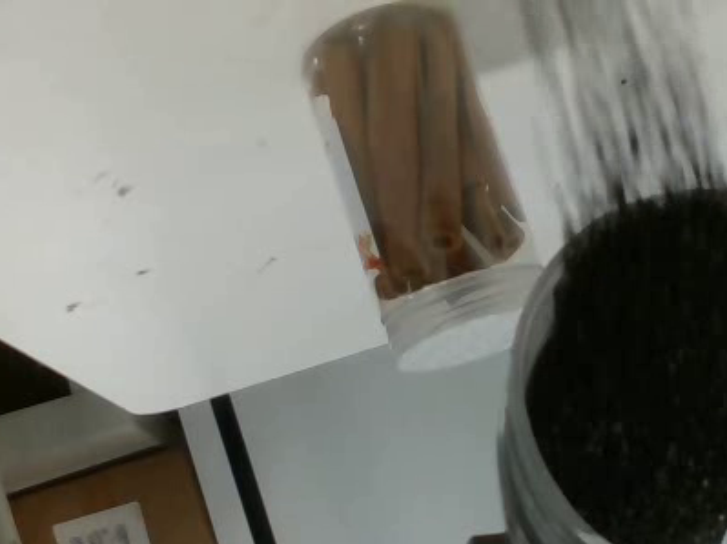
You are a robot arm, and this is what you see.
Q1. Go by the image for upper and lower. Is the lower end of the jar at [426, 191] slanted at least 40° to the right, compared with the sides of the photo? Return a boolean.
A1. false

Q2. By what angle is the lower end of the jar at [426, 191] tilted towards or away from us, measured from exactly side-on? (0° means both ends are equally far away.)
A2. towards by 22°

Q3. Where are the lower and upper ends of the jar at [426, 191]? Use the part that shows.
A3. [478, 357] and [369, 9]

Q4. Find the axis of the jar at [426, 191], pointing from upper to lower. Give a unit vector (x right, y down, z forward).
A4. [0.27, 0.91, -0.32]

